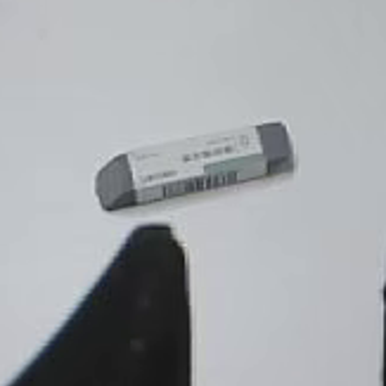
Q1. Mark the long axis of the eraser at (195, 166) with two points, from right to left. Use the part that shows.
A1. (292, 143) and (97, 189)

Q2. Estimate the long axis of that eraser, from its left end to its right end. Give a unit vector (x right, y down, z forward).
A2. [0.97, -0.23, 0.09]

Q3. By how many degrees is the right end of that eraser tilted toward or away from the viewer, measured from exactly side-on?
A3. Away by 6°

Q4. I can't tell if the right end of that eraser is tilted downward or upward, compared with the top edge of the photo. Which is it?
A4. Up

